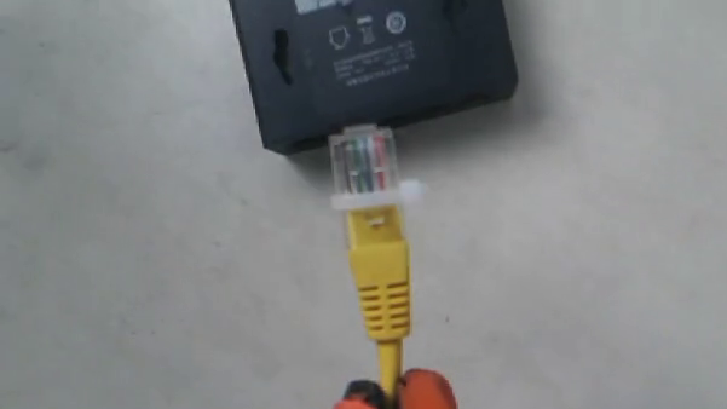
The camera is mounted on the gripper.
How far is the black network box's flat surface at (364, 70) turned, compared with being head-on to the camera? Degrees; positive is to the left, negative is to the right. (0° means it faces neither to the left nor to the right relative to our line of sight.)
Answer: 10
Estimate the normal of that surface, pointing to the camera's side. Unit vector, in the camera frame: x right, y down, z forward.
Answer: x=-0.17, y=-0.01, z=-0.99
